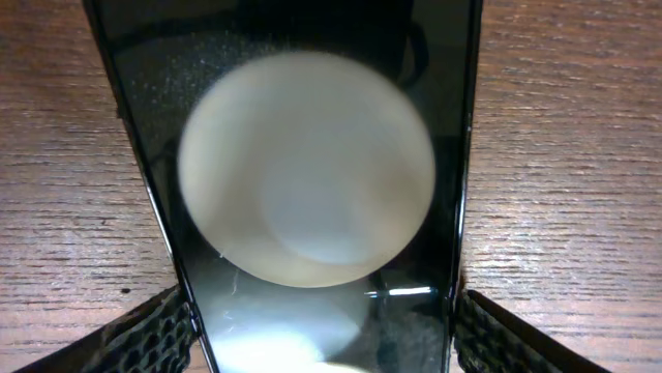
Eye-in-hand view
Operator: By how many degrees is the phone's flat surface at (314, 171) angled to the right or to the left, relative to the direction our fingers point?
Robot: To the right by 1 degree.
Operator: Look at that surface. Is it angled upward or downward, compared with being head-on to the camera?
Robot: Downward.
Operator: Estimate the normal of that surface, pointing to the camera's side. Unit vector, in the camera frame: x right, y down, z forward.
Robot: (0.01, 0.38, -0.93)
